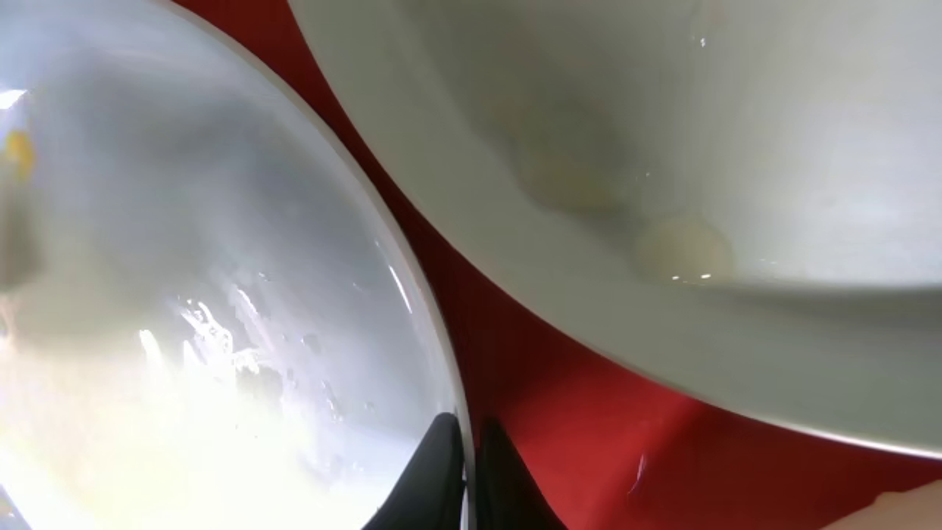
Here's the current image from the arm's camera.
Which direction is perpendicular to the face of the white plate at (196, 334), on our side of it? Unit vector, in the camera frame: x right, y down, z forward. [-0.24, 0.20, -0.95]
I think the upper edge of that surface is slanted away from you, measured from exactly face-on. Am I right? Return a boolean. false
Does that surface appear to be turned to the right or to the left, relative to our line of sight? to the left
